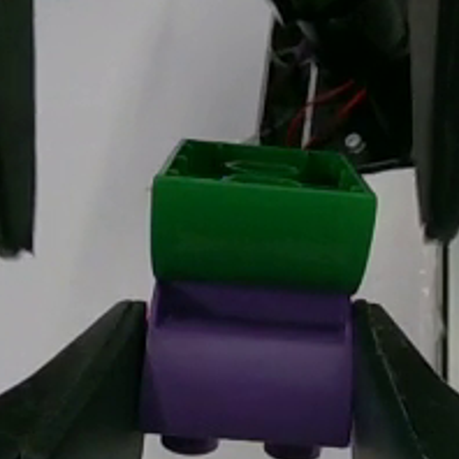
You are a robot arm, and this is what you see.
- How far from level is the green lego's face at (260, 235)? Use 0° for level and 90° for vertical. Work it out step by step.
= Normal (right, down, forward): x=-0.08, y=0.48, z=-0.87
Up: x=-0.44, y=-0.55, z=-0.71
Result: 67 degrees
